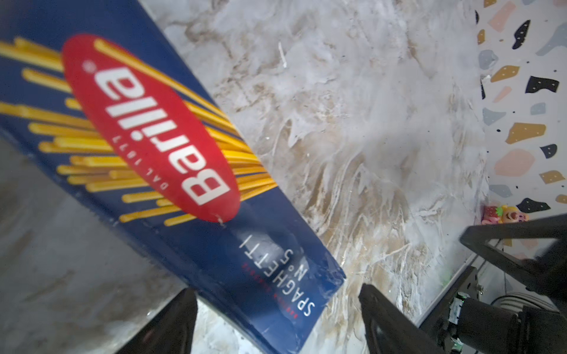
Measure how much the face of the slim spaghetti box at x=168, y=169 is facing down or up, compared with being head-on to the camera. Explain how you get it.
Normal (right, down, forward): x=0.58, y=-0.07, z=-0.81
Result: Up by 6°
